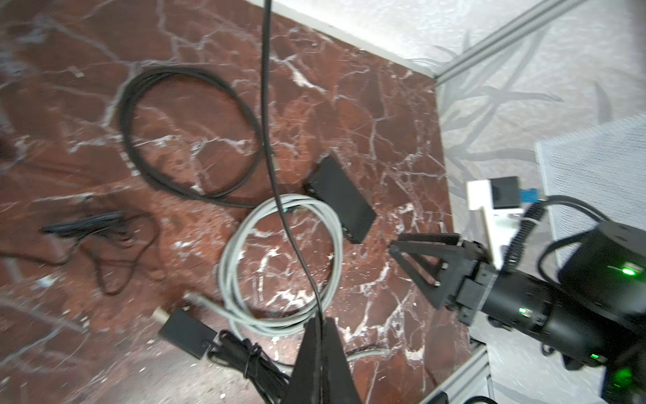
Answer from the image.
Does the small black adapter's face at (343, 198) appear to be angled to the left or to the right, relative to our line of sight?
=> To the right.
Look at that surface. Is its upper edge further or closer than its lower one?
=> Further.
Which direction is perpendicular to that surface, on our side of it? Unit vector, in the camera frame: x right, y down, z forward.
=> (0.55, -0.12, -0.83)
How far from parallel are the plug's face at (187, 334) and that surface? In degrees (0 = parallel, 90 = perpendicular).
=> 17°.
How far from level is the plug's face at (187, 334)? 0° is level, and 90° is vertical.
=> 18°.
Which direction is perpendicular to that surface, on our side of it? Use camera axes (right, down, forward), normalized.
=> (0.49, -0.41, -0.77)
